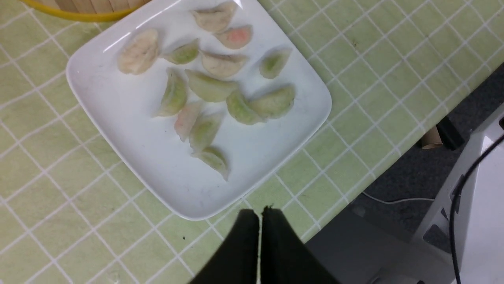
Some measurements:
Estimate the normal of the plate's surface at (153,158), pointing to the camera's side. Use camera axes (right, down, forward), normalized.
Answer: (0.18, -0.17, -0.97)
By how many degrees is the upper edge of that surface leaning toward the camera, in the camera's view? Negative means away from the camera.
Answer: -7
